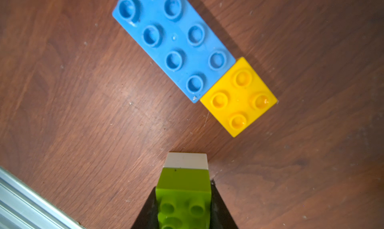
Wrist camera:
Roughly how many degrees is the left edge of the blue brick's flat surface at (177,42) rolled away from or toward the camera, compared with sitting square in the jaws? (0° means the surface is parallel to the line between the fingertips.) away from the camera by 4°
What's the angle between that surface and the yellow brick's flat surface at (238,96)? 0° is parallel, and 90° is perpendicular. 1°
